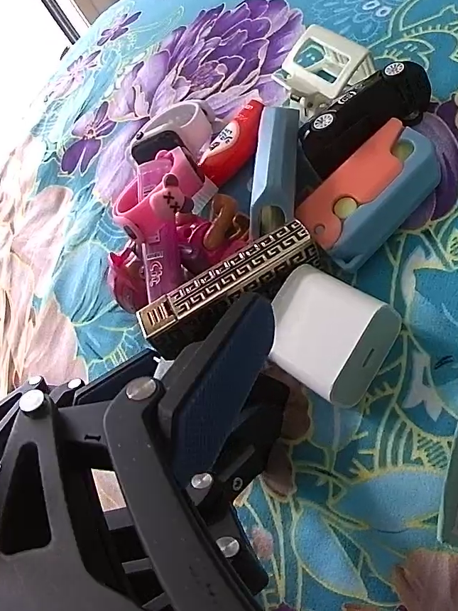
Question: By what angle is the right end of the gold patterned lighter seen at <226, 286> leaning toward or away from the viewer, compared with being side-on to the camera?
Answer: 2 degrees toward.

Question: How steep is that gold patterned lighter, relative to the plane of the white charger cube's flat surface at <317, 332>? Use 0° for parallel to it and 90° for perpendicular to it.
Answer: 15 degrees.

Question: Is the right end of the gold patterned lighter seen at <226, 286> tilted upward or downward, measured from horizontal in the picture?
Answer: Up.

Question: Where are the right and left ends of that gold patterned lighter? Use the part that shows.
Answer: <308, 231> and <146, 340>

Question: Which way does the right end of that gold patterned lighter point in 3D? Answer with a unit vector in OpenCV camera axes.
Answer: (0.83, -0.56, -0.06)

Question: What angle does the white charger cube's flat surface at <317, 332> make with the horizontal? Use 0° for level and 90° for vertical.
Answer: 5 degrees.

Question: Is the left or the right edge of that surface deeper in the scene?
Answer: Left.

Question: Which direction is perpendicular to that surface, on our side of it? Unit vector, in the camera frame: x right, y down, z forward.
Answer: (-0.60, -0.35, -0.72)

